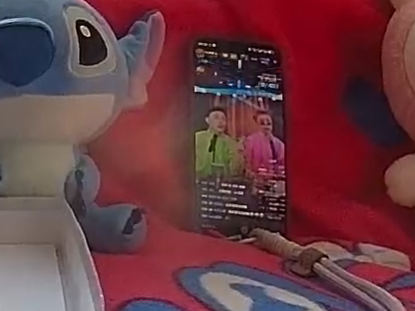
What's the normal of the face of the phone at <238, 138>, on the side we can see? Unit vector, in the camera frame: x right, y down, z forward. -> [0.13, -0.22, -0.97]
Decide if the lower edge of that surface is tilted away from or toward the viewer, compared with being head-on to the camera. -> toward the viewer
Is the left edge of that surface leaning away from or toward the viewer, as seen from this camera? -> toward the viewer
